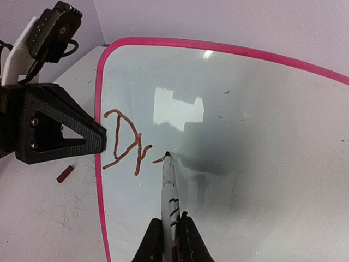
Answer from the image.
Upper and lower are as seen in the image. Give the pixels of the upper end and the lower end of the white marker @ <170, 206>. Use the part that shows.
<167, 151> and <172, 261>
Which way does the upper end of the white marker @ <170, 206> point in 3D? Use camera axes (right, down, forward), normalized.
[-0.05, -0.46, 0.89]
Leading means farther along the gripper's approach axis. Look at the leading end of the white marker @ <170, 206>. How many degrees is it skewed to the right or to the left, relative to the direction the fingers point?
2° left
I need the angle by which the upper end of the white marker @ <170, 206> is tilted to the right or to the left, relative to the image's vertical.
3° left
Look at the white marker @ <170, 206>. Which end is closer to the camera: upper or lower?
lower
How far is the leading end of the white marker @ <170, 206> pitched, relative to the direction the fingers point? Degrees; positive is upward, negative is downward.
1
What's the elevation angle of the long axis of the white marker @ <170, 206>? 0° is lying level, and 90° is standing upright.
25°
